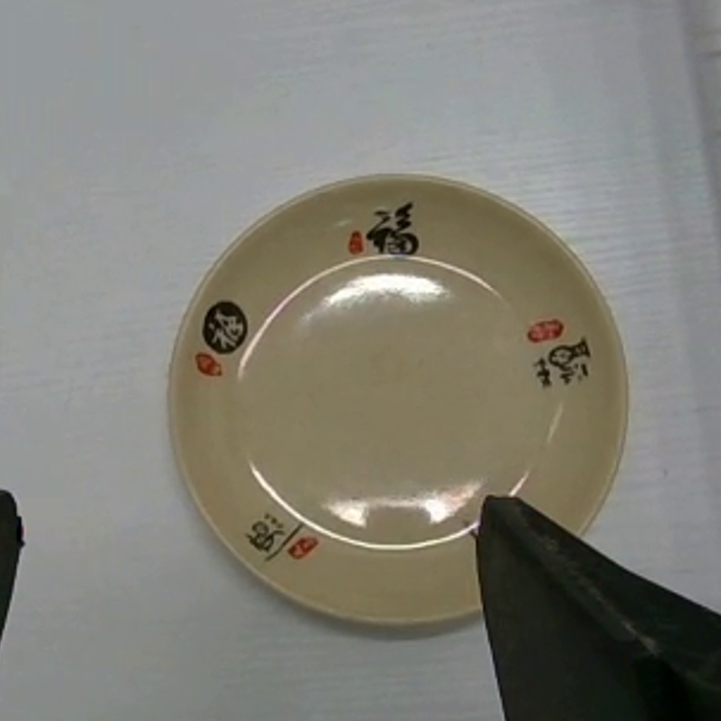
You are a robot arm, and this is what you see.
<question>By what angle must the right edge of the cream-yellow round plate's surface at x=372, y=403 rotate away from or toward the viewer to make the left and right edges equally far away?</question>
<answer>turn it 1 deg away from the viewer</answer>
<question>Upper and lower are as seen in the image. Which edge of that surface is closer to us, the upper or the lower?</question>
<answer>lower</answer>
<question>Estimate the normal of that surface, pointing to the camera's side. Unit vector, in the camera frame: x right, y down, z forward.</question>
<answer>[-0.02, -0.19, -0.98]</answer>
